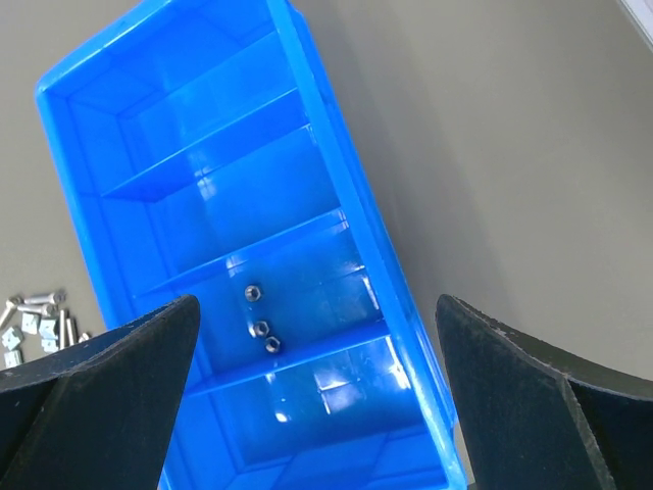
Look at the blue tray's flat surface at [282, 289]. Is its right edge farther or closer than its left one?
closer
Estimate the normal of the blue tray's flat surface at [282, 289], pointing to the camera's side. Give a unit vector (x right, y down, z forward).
[-0.30, 0.03, -0.95]
